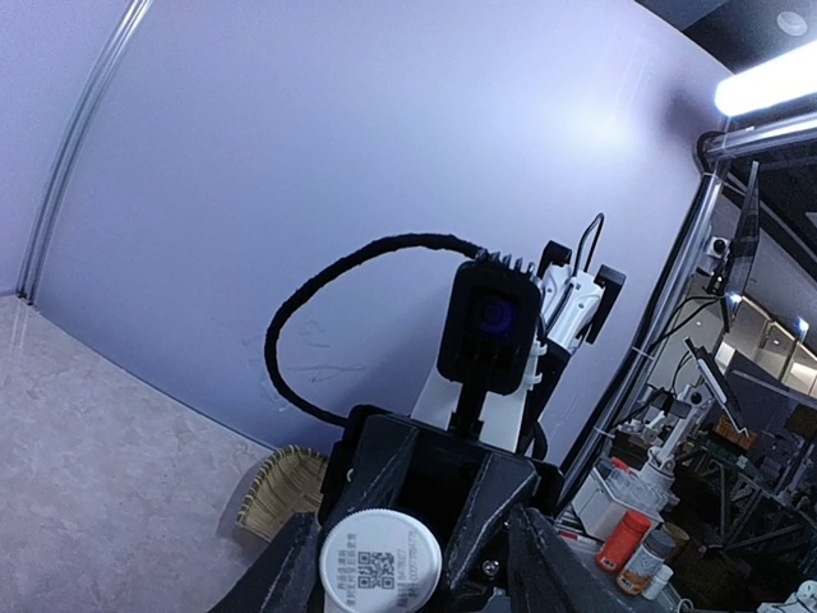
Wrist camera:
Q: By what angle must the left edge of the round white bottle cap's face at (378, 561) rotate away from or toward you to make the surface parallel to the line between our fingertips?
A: 0 degrees
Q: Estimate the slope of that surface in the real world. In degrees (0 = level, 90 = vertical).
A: 55 degrees
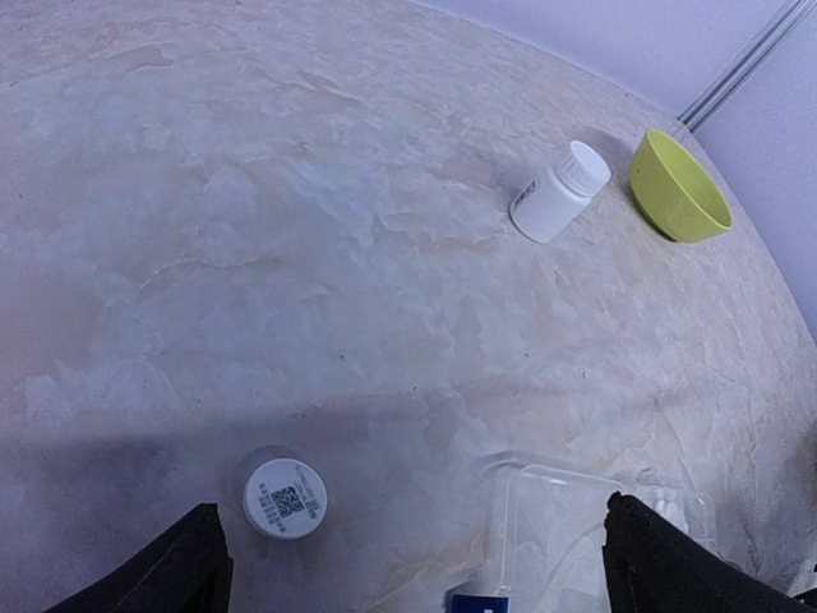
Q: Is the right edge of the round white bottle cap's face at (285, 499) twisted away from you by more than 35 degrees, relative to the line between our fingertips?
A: No
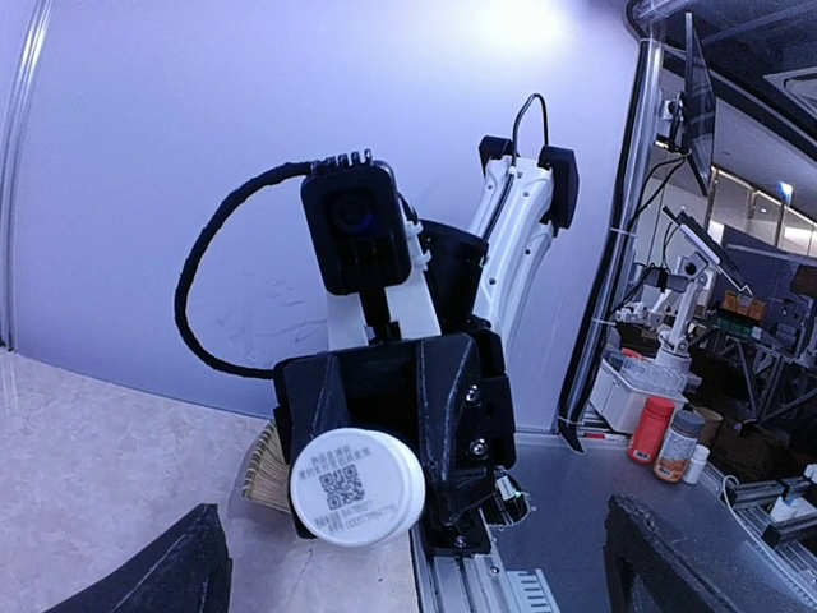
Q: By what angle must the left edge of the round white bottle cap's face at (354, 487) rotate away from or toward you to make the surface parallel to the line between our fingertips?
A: Turn it toward me by 1 degree
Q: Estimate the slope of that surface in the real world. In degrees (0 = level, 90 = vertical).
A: 59 degrees
